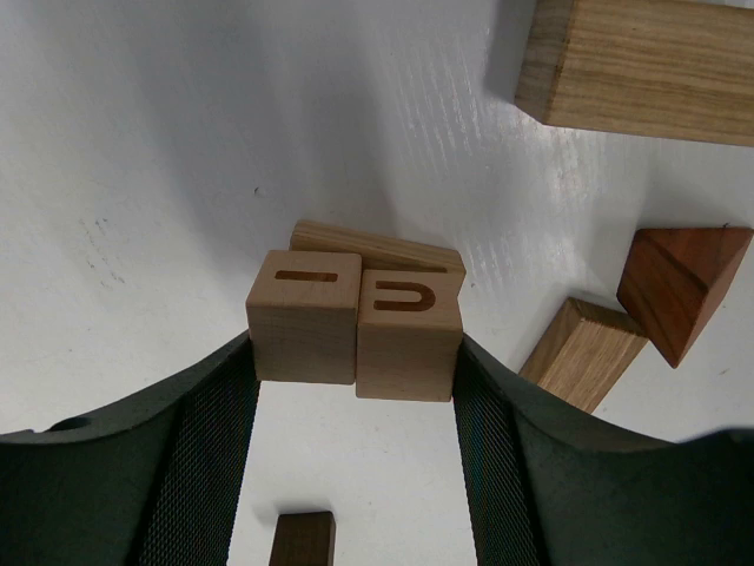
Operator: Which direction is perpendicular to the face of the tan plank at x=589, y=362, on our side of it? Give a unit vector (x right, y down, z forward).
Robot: [0.00, 0.50, -0.86]
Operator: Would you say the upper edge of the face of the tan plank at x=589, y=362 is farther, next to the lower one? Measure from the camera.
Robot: no
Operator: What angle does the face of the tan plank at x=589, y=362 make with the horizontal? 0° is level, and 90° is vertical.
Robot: 1°
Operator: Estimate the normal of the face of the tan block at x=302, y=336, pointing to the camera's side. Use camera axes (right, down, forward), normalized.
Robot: [-0.01, 0.55, -0.84]
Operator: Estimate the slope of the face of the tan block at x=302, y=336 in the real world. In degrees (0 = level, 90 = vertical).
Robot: 3°
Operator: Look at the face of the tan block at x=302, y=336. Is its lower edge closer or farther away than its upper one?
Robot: farther away
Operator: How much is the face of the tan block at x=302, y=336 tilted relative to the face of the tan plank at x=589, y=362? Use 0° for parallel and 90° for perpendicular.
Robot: 3°
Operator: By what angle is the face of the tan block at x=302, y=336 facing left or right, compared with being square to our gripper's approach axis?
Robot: 0°
